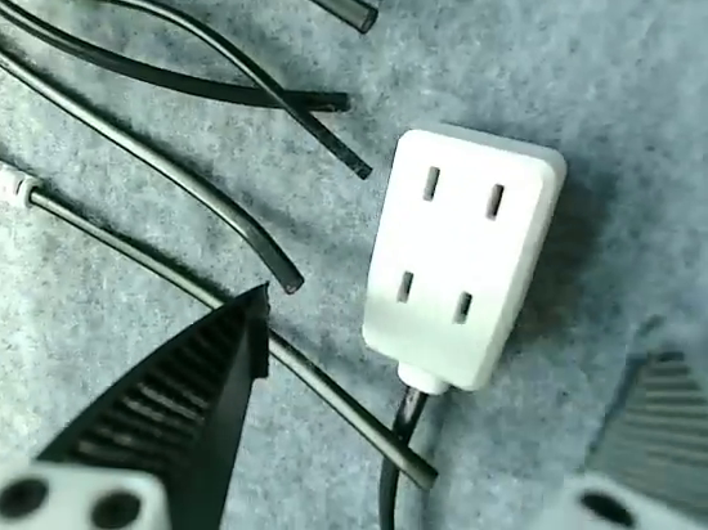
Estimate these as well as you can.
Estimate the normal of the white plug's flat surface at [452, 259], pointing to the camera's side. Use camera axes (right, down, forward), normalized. [-0.37, 0.28, -0.89]
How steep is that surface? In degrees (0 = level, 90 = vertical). 7°
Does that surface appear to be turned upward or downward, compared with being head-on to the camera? Down
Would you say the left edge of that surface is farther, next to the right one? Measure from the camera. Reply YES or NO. YES
